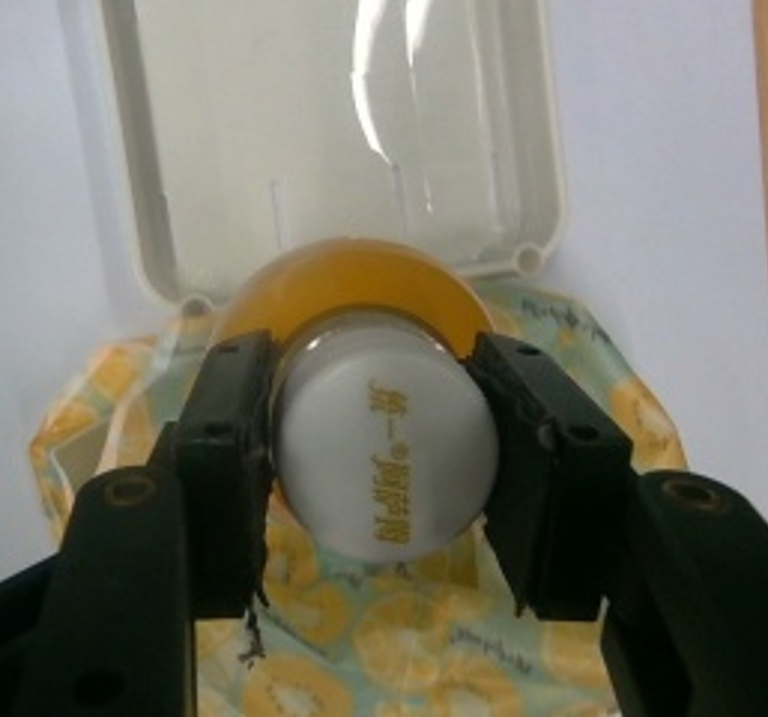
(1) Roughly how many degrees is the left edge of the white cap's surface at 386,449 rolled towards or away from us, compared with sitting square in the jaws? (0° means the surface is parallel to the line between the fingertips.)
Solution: Towards by 1°
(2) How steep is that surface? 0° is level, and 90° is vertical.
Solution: 9°
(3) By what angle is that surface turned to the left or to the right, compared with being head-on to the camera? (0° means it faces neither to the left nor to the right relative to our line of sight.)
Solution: Right by 8°
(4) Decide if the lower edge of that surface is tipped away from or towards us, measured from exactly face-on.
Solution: Away
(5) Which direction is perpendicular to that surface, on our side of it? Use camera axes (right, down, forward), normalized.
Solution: (0.13, 0.15, -0.98)
